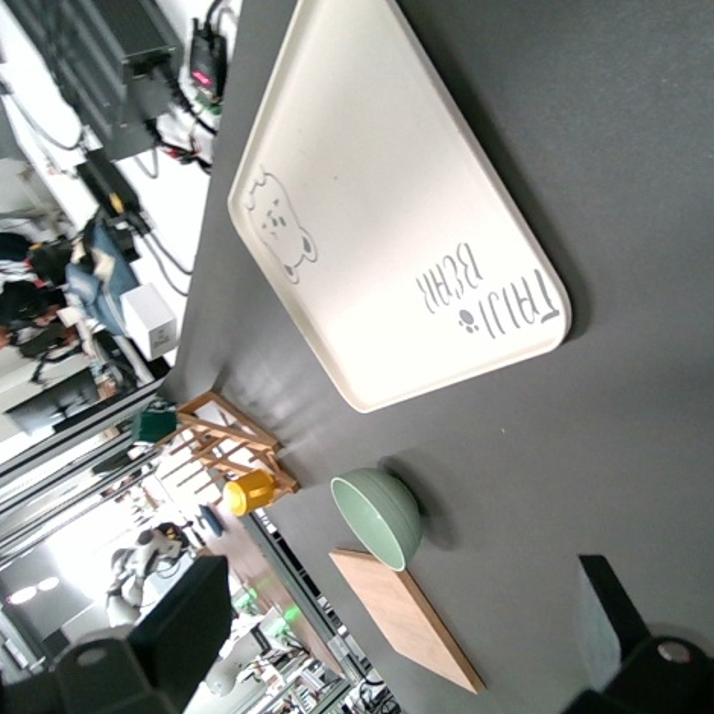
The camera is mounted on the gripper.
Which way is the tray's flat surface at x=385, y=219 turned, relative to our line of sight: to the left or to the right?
To the left
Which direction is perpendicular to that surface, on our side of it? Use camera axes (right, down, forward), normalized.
(-0.77, 0.50, -0.40)
